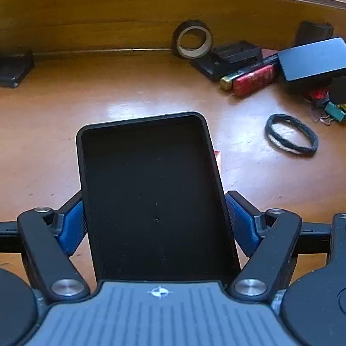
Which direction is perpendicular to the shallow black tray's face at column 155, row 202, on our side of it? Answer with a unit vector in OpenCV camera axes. (0.09, -0.29, -0.95)
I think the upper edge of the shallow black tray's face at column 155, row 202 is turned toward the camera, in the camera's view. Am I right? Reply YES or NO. NO
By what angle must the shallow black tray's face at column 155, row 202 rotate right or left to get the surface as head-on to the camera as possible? Turn it 2 degrees left.
